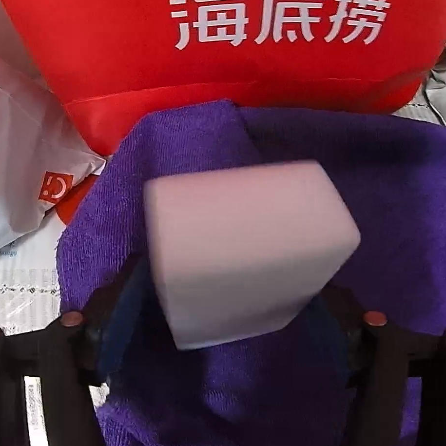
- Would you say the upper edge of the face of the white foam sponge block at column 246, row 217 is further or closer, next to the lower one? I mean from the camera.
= Further.
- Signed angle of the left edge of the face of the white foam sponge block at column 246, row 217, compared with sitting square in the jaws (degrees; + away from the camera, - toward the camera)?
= -2
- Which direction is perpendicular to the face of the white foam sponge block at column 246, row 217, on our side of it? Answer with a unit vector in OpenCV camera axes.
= [0.05, -0.44, -0.90]
